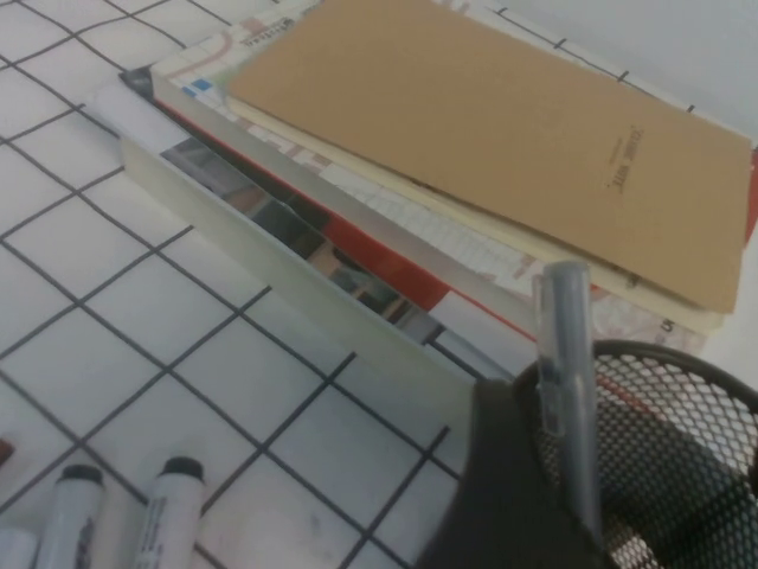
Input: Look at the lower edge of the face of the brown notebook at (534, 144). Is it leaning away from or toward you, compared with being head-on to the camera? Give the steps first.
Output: Normal (right, down, forward): [0.19, -0.66, -0.73]
Result: Toward me
